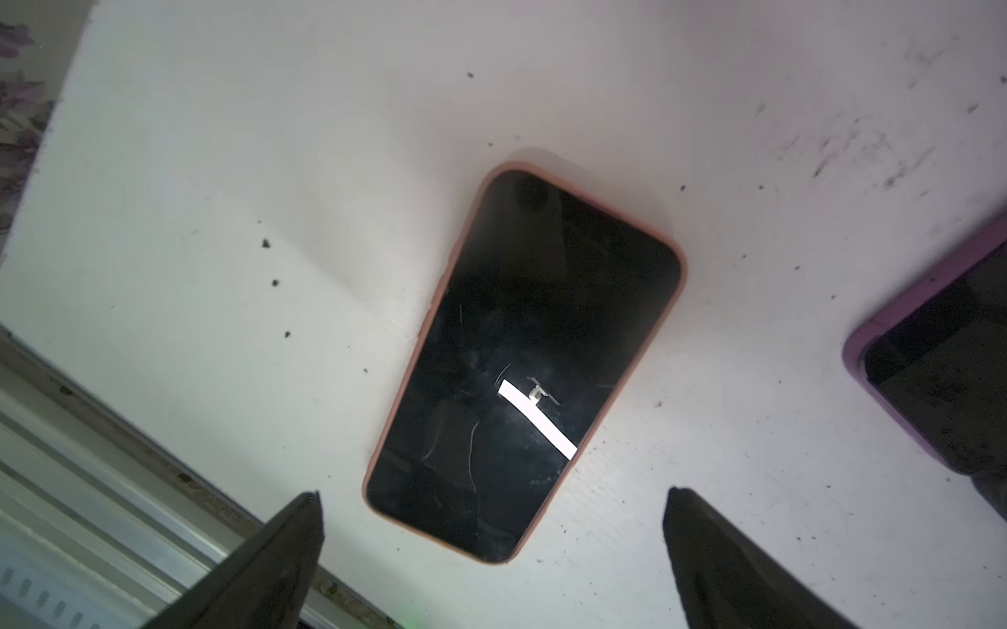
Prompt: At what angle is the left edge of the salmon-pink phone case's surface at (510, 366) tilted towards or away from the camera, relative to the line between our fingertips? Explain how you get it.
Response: Normal (right, down, forward): (-0.07, 0.31, -0.95)
Line between the fingertips: (1.00, 0.00, 0.03)
Result: 6° away from the camera.

